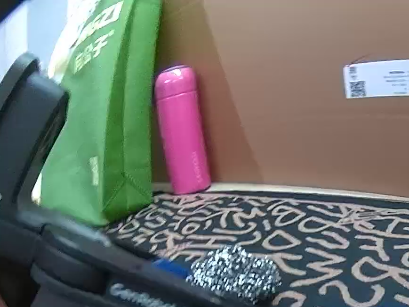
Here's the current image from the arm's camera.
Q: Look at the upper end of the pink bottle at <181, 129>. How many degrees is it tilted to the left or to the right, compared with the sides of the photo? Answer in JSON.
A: {"direction": "left", "degrees": 7}
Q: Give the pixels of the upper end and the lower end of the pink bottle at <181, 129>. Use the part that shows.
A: <175, 66> and <191, 193>
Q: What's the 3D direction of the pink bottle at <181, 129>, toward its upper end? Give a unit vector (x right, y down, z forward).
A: (-0.18, -0.97, -0.14)
